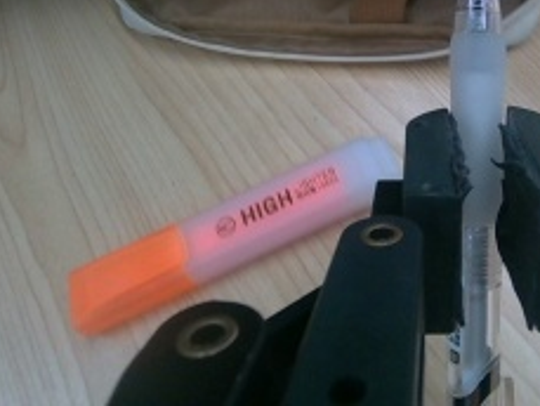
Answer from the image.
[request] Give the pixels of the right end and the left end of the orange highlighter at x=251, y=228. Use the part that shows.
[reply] x=397, y=159 and x=67, y=315
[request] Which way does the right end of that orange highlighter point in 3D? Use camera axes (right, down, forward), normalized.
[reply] [0.89, -0.42, -0.18]
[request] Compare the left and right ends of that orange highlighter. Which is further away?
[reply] Left
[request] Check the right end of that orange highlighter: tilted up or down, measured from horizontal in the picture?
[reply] Up
